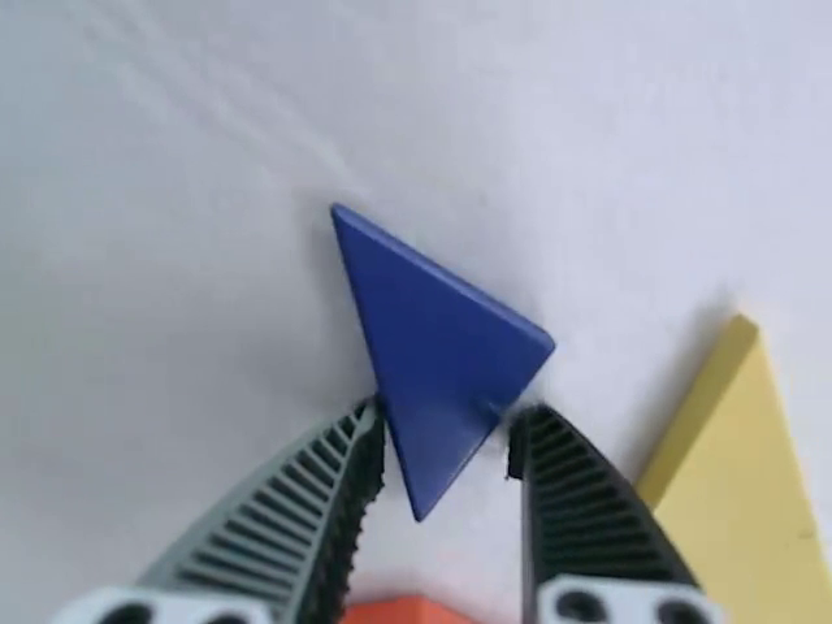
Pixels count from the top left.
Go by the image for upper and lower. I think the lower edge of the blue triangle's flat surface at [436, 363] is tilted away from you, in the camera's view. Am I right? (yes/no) Yes.
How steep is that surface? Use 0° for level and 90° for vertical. 1°.
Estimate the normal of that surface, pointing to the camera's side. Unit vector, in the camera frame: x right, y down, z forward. (-0.02, 0.33, -0.94)
